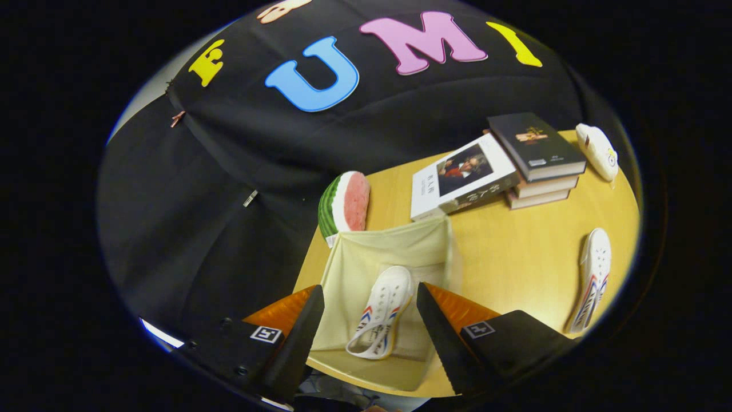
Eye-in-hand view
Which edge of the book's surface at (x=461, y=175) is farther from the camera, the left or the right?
Left

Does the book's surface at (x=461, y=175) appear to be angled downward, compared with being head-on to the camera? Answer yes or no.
No

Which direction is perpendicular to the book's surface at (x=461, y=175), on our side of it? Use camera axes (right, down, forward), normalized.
(-0.76, -0.51, -0.39)

